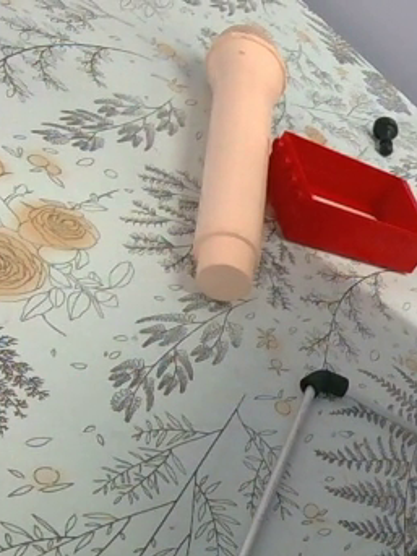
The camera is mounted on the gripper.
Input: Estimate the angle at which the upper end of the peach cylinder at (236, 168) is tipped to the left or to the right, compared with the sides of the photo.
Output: to the right by 5 deg
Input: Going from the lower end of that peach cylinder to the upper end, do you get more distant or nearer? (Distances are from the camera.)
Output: more distant
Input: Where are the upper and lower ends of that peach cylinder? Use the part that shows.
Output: (248, 24) and (225, 301)
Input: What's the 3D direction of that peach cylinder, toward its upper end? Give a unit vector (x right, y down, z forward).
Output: (0.09, -0.68, 0.72)
